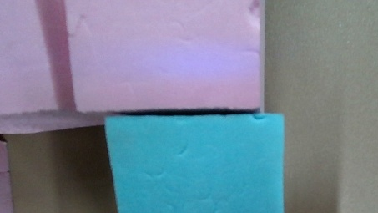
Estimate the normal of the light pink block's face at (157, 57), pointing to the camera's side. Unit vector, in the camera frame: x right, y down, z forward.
x=-0.24, y=-0.07, z=-0.97
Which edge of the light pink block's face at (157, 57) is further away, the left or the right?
left
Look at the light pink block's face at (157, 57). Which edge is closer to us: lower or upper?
lower
